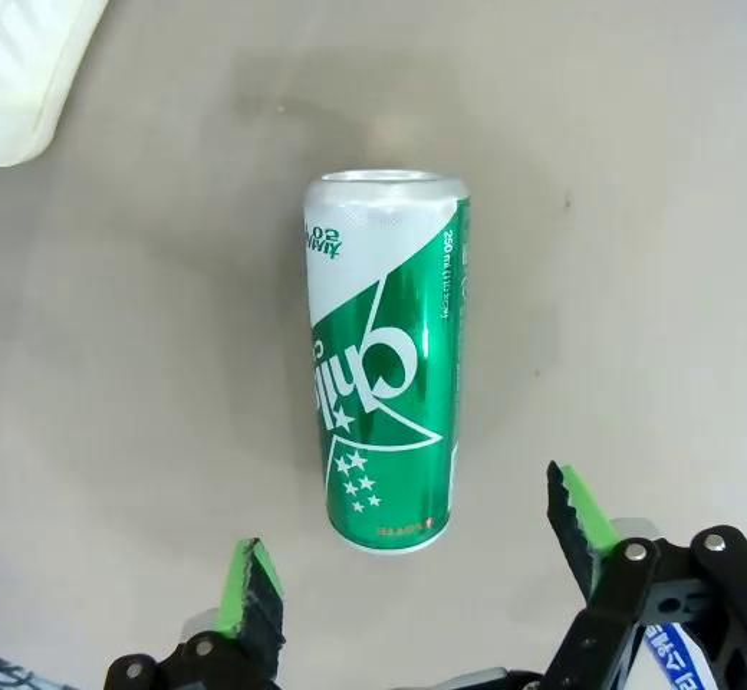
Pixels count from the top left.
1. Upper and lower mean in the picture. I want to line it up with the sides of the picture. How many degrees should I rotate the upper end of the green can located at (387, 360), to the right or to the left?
turn it 1° right
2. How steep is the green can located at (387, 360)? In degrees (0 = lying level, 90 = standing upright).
2°
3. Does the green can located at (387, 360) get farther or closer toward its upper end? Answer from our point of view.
closer
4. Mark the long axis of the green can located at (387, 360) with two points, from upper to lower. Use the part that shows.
(381, 169) and (391, 551)
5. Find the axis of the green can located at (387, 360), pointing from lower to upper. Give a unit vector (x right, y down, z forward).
[-0.03, -0.92, -0.39]
